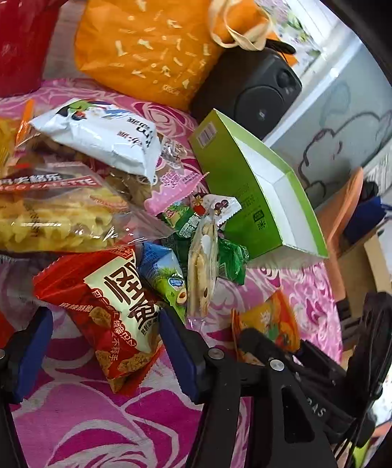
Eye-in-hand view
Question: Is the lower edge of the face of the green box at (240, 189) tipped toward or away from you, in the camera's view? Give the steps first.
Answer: Normal (right, down, forward): x=-0.74, y=-0.09, z=-0.66
Result: toward me

